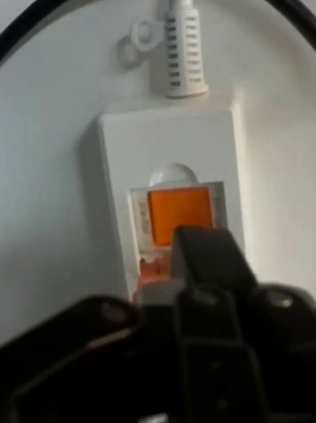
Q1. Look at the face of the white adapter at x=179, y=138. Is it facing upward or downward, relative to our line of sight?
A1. down

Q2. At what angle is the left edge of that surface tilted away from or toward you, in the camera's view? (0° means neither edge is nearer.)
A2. 6° away

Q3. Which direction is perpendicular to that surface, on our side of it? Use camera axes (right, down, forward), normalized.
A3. x=-0.14, y=0.31, z=-0.94

